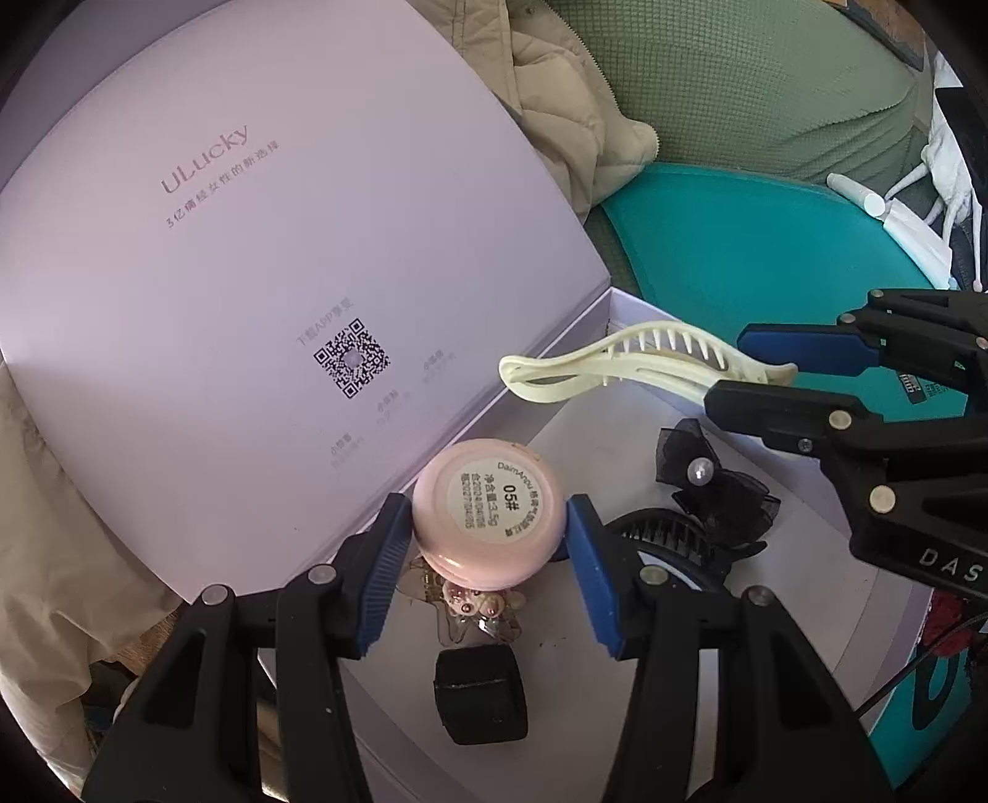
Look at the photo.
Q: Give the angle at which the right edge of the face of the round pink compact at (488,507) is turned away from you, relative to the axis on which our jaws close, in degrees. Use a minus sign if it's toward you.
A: 6
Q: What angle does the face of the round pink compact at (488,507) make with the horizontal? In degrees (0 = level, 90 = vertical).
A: 15°.
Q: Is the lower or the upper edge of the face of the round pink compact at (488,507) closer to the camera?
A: Lower.
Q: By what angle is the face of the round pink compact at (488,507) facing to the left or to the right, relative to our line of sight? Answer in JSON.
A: {"direction": "right", "degrees": 7}
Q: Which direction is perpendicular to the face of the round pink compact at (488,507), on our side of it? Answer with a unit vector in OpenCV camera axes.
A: (0.13, -0.54, -0.83)
